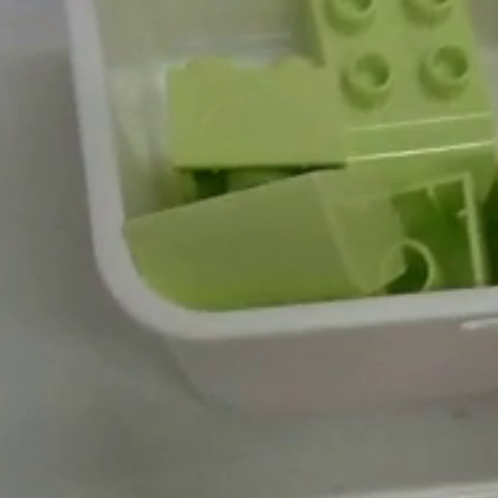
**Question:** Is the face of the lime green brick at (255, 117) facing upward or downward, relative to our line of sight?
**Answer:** upward

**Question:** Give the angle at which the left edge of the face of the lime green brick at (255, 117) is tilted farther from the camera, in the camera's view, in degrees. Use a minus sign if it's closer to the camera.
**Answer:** 1

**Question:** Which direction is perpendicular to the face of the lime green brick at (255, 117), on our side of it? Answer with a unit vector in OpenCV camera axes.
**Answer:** x=-0.03, y=-0.51, z=-0.86

